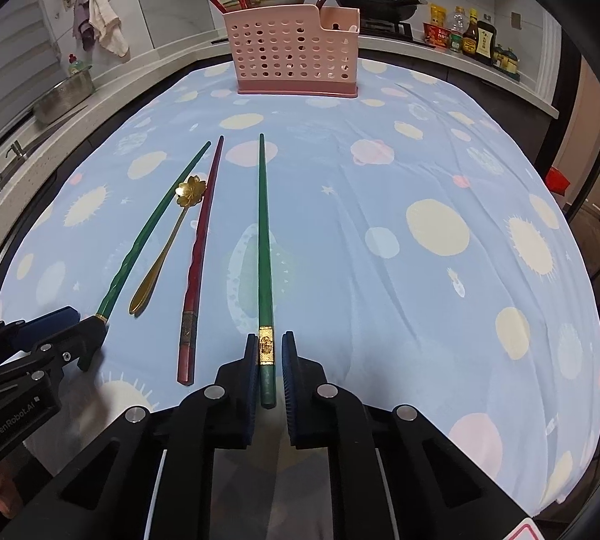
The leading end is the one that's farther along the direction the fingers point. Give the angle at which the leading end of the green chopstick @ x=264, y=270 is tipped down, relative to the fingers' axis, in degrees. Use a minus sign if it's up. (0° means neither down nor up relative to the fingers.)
-43
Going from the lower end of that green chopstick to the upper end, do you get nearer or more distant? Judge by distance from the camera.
more distant
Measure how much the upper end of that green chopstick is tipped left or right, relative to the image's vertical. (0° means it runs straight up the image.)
1° left
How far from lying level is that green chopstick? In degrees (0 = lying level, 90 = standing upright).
1°
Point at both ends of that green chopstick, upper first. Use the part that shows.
x=262, y=133 and x=268, y=408
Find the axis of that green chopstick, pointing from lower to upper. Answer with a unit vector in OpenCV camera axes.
(-0.09, -0.83, 0.55)
